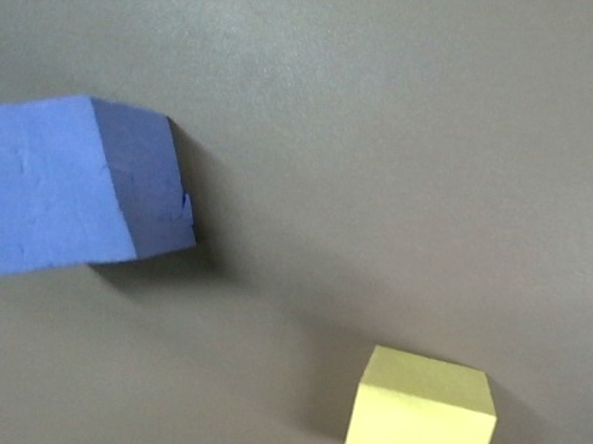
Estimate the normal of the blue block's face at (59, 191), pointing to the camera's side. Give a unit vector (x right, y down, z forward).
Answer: (-0.24, 0.04, -0.97)
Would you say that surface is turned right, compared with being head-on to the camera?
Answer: No
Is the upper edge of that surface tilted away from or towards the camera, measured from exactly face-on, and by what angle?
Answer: 2 degrees towards
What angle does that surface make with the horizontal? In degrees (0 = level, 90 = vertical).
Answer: 1 degree
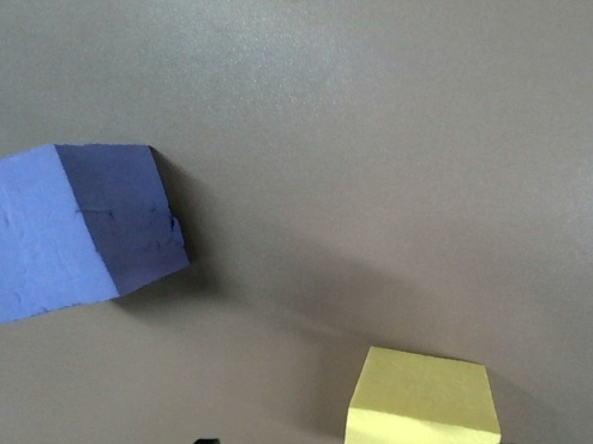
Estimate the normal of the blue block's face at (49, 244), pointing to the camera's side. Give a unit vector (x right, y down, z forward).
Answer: (-0.28, 0.13, -0.95)
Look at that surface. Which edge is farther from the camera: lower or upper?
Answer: Lower
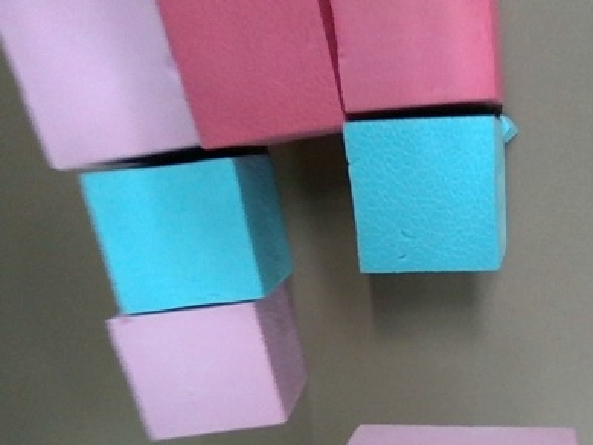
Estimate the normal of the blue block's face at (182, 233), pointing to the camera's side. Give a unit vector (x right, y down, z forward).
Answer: (-0.20, 0.13, -0.97)
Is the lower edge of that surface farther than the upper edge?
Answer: Yes
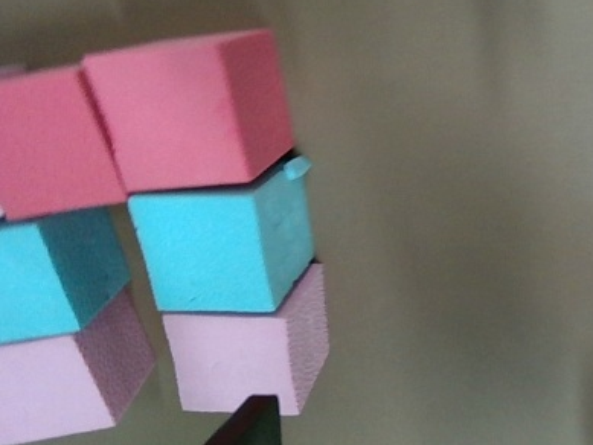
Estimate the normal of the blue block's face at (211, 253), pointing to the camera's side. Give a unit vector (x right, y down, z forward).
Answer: (-0.34, 0.38, -0.86)
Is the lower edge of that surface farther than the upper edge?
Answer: Yes
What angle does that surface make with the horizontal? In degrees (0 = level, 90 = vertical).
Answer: 0 degrees
